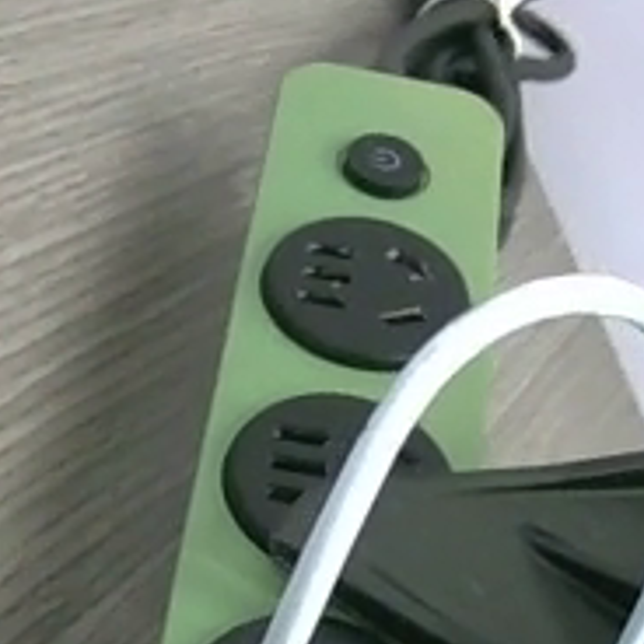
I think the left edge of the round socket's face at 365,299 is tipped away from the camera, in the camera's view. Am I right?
no

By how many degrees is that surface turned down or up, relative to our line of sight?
up by 51°

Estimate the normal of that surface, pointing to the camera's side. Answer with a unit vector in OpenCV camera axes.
x=0.16, y=-0.75, z=-0.64

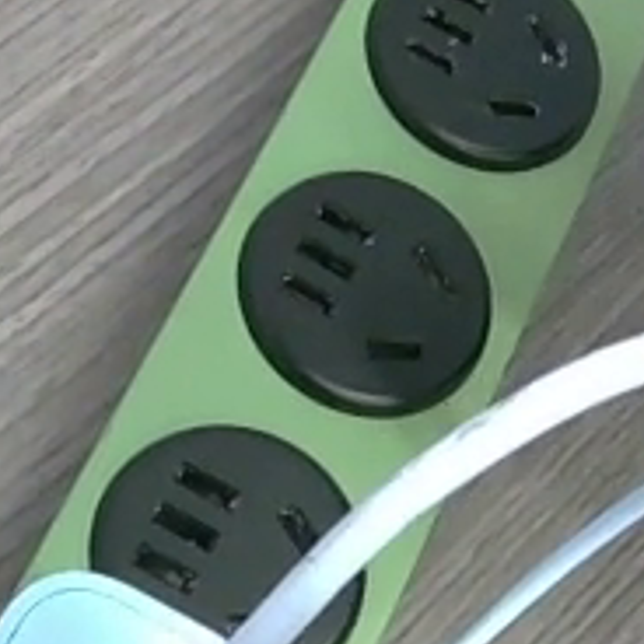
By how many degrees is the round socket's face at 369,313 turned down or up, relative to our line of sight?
up by 27°

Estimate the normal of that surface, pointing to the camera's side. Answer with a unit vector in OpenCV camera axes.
x=0.30, y=-0.43, z=-0.85

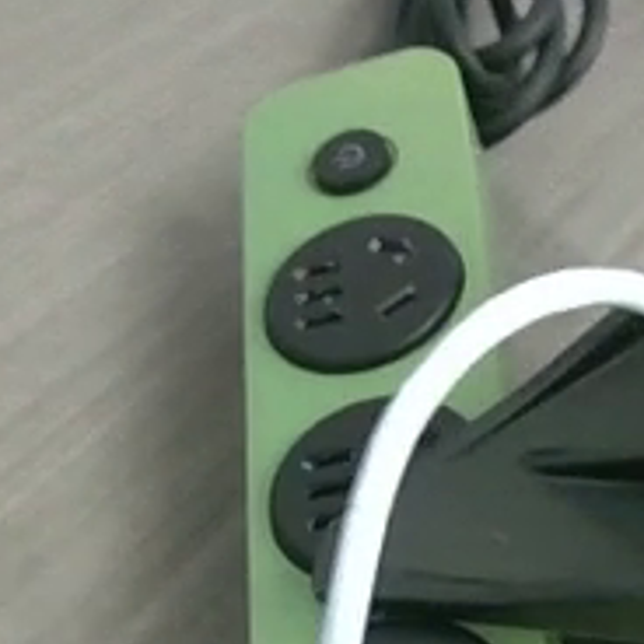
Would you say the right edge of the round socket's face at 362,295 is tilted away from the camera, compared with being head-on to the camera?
no

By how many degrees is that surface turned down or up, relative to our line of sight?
up by 47°

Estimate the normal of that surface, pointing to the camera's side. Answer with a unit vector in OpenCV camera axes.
x=-0.25, y=-0.70, z=-0.67

